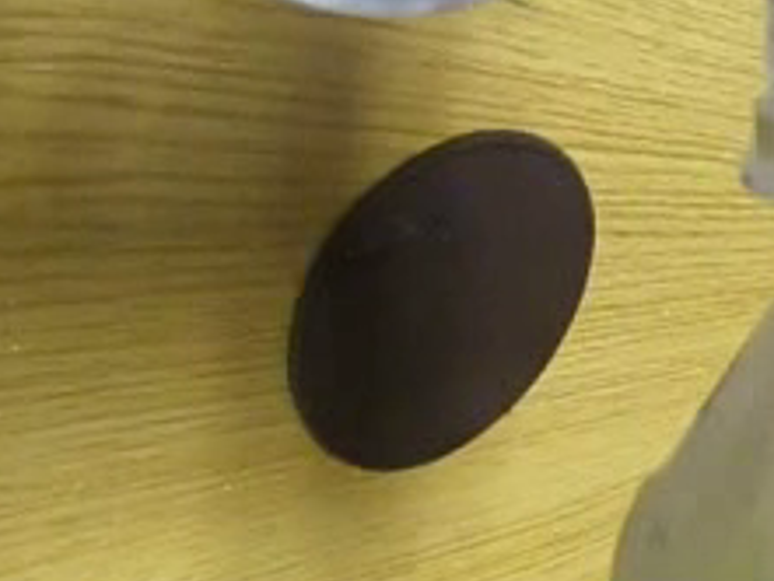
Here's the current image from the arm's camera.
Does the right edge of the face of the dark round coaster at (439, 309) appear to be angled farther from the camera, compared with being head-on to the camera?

yes

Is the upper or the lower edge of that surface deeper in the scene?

the lower edge

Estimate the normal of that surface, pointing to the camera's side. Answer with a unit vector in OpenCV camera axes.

[0.55, 0.44, -0.71]

